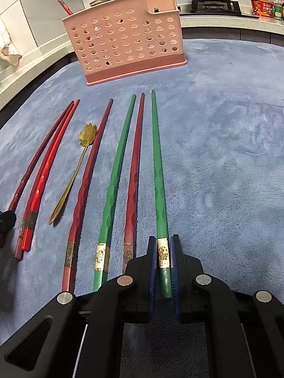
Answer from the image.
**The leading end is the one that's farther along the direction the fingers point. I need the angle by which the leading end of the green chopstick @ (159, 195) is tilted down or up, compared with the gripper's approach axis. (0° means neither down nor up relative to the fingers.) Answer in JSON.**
{"direction": "up", "degrees": 41}

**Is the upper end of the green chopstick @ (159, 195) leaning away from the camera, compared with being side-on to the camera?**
Yes.

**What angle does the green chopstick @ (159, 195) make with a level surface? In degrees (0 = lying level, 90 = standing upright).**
1°.

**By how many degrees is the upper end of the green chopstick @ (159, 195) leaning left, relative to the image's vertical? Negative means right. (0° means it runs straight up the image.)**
4

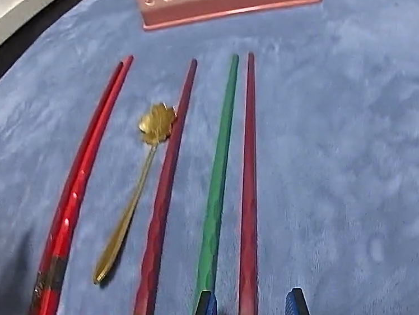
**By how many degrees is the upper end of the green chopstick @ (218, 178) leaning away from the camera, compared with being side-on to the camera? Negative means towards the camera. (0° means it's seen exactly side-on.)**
48

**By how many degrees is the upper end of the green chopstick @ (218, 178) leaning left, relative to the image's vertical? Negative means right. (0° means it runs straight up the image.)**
-7

